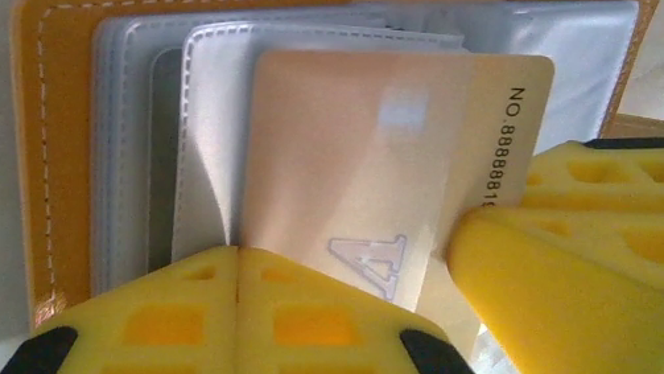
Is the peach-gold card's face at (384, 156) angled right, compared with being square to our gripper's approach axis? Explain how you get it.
Normal (right, down, forward): x=0.39, y=0.49, z=-0.78
Fingers: x=-0.15, y=-0.60, z=0.79
Result: yes
